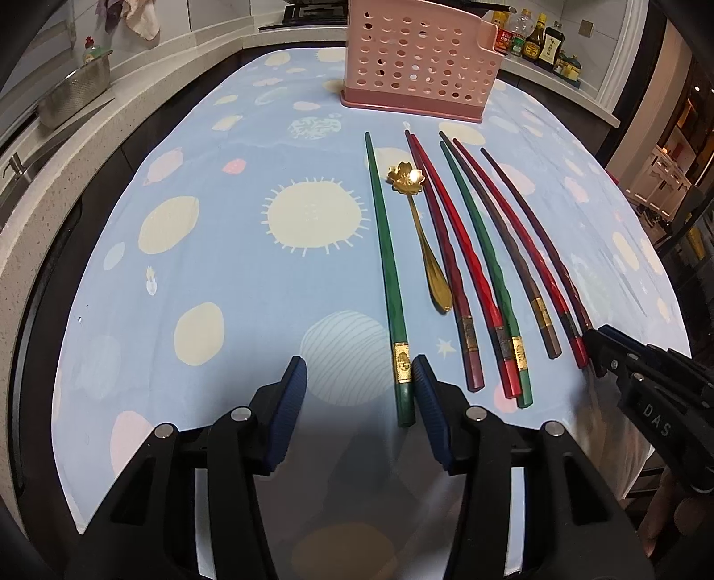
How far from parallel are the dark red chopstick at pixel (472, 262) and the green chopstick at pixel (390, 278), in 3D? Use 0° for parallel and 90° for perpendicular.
4°.
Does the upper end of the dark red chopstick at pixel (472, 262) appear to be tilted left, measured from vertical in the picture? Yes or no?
Yes.
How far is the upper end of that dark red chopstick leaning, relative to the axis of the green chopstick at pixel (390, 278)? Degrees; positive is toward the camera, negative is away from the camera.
2
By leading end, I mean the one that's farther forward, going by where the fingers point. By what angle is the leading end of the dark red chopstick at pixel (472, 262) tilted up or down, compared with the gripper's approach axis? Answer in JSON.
{"direction": "up", "degrees": 45}
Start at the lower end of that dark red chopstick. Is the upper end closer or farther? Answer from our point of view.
Farther.
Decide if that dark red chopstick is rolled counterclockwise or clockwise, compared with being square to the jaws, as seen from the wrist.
Counterclockwise.
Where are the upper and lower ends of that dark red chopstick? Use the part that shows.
(410, 133) and (515, 398)
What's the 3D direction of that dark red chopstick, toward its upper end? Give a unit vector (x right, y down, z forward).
(-0.12, -0.87, 0.49)
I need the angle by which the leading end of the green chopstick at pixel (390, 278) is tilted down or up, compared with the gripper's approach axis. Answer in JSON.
{"direction": "up", "degrees": 45}
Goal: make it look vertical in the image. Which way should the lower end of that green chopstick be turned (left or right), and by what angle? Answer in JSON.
{"turn": "left", "degrees": 8}
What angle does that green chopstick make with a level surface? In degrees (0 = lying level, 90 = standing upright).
1°.
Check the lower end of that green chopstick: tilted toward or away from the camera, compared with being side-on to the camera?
Toward.
